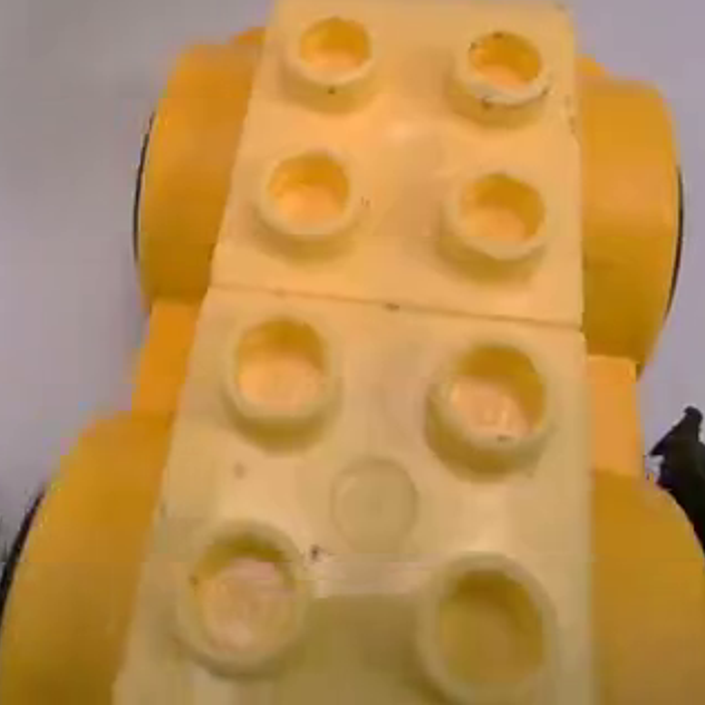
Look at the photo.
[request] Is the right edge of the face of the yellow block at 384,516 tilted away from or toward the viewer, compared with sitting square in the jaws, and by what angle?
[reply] 2 deg away from the viewer
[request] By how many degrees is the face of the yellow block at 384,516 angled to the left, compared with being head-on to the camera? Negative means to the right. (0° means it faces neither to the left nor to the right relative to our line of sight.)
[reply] -6
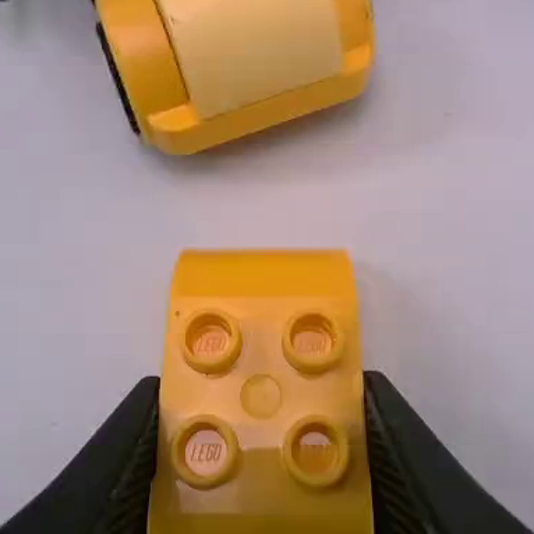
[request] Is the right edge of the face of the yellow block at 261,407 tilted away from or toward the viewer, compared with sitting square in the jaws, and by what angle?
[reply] 1 deg away from the viewer
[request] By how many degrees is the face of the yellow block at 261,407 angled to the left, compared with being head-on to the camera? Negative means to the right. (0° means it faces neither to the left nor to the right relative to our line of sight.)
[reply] 0
